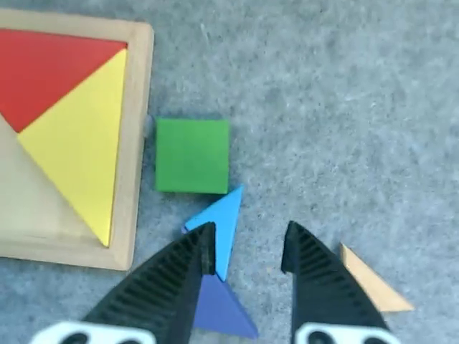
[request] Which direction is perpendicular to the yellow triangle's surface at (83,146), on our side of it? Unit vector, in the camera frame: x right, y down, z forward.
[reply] [0.00, 0.03, -1.00]
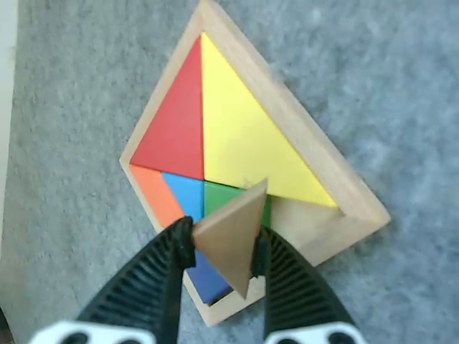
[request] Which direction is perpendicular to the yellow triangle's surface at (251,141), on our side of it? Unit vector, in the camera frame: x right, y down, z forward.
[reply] [-0.66, 0.15, -0.73]
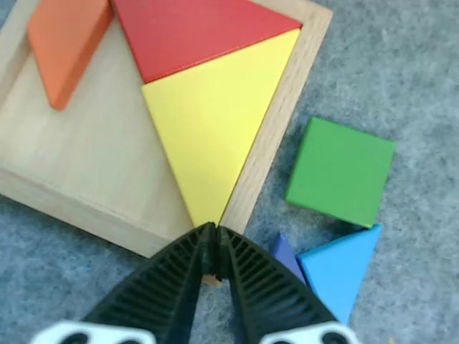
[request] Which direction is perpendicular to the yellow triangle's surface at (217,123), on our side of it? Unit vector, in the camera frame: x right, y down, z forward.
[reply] [0.02, -0.09, -1.00]
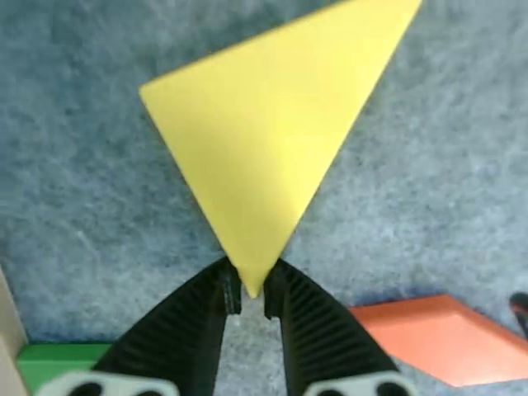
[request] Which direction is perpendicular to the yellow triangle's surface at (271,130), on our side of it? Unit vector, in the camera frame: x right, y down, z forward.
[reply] [-0.05, 0.43, -0.90]
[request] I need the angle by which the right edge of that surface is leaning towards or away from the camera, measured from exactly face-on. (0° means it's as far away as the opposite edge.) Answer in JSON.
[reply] {"direction": "towards", "degrees": 2}
